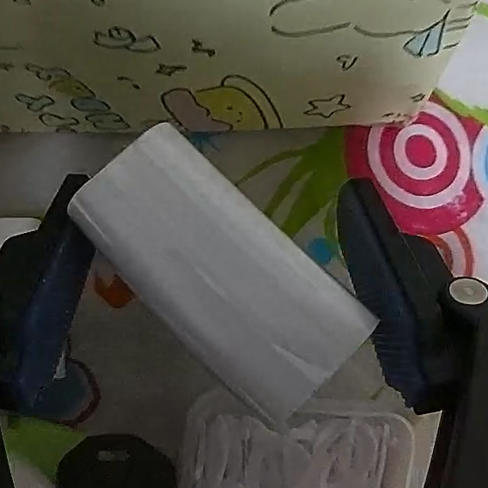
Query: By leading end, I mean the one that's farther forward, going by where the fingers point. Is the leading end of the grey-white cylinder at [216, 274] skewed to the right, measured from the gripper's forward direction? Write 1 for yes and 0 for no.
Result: 0
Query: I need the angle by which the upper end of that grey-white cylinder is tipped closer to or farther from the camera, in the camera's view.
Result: 10 degrees farther from the camera
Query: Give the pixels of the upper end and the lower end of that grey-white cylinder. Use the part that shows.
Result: [115, 157] and [324, 384]
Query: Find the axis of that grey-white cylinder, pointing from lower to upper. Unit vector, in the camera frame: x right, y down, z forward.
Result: (-0.67, -0.72, 0.17)
